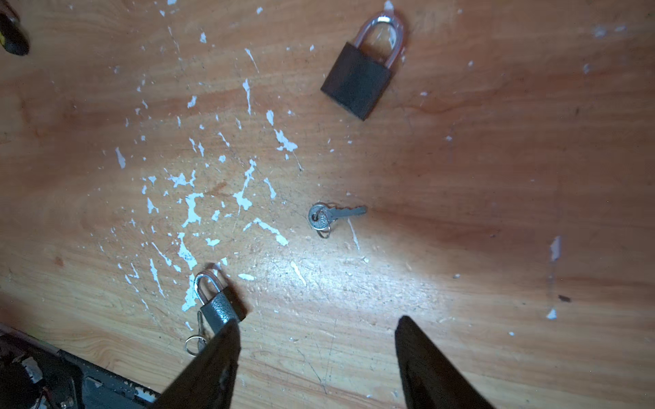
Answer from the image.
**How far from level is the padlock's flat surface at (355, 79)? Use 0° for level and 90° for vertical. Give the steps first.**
Normal (right, down, forward): [-0.29, 0.11, -0.95]
Up: [-0.30, 0.15, -0.94]
Result: 2°

